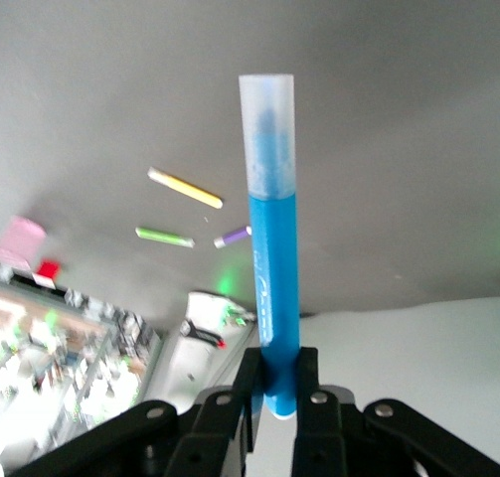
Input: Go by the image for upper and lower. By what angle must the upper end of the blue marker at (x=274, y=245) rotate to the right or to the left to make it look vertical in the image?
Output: Turn it 3 degrees to the right
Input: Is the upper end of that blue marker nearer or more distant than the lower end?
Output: Nearer
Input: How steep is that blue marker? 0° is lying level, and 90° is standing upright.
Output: 39 degrees
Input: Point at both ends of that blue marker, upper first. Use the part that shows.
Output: (x=264, y=75) and (x=284, y=418)
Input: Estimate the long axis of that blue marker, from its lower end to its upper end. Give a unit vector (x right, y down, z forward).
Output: [-0.08, -0.92, -0.38]
